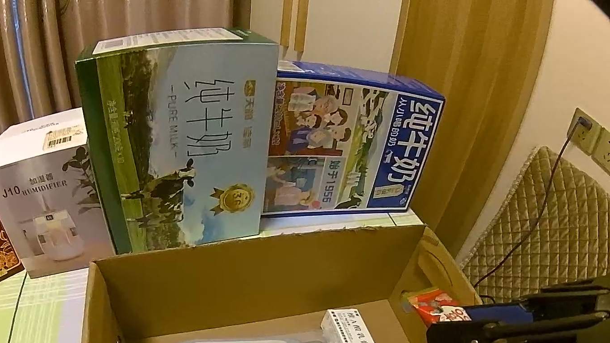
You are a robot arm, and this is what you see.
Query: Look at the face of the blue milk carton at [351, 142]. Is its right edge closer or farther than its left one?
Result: Farther
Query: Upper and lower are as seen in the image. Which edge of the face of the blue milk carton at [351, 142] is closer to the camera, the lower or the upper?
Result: The upper edge
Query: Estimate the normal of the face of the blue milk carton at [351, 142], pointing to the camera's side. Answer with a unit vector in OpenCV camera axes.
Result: x=0.31, y=0.49, z=-0.81
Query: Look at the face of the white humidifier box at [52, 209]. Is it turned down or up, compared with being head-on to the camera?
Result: Down
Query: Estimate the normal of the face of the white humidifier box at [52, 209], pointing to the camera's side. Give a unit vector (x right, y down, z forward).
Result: x=0.41, y=0.51, z=-0.75
